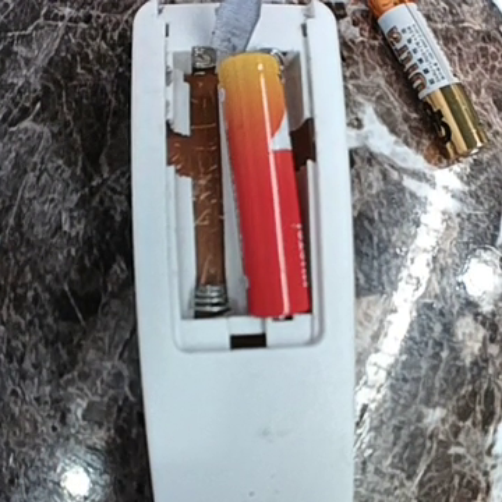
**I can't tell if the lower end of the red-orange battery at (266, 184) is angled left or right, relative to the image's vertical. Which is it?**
right

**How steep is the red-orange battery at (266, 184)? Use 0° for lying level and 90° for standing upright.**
3 degrees

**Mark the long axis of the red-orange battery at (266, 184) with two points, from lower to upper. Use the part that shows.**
(284, 317) and (246, 53)

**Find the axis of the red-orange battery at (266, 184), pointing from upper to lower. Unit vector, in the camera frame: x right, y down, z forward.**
x=0.14, y=0.99, z=-0.03

